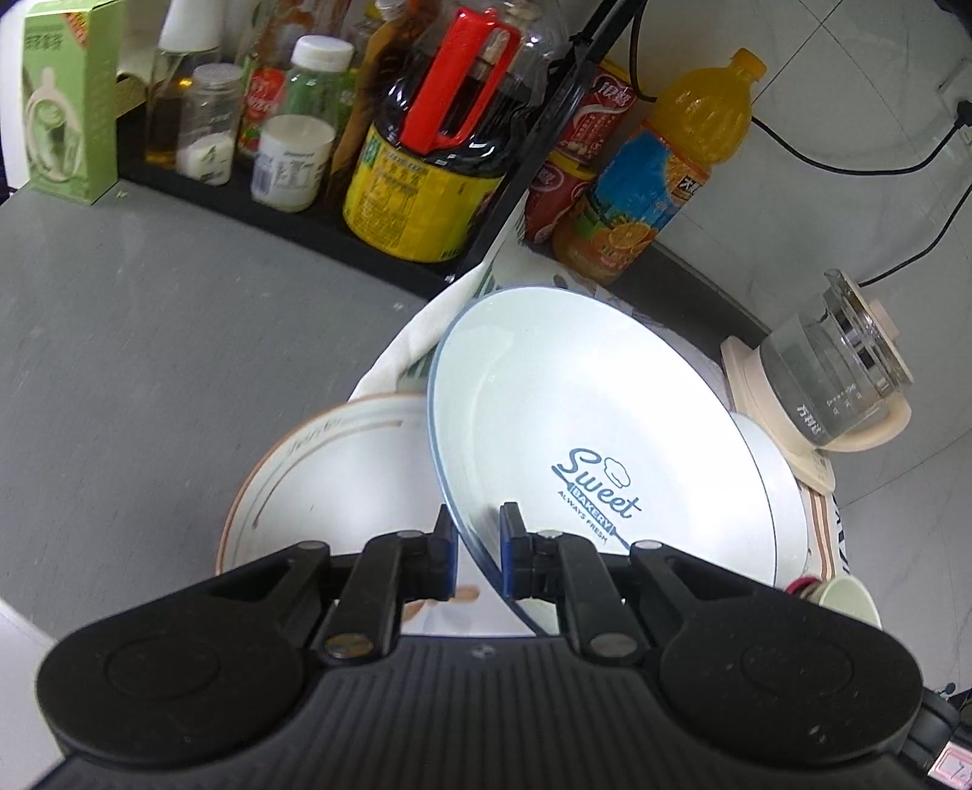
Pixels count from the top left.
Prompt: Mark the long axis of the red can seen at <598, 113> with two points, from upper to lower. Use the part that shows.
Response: <626, 70> and <571, 157>

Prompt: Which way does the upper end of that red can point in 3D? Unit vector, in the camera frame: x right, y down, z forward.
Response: (0.41, -0.59, -0.70)

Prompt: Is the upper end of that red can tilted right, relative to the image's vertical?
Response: Yes

